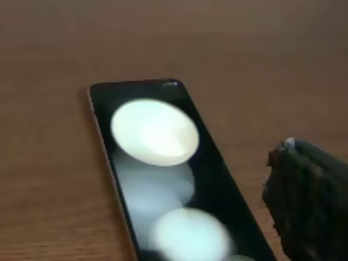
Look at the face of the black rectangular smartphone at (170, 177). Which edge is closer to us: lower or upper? lower
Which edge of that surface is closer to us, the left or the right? left
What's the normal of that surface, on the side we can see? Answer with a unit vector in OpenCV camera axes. (0.20, -0.66, -0.73)
